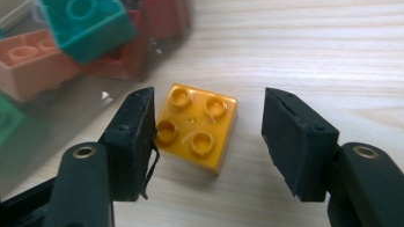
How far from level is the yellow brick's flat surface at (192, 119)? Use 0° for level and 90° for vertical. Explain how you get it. Normal (right, down, forward): [-0.16, -0.36, -0.92]
Up: [-0.14, -0.36, -0.92]
Result: 1 degree.
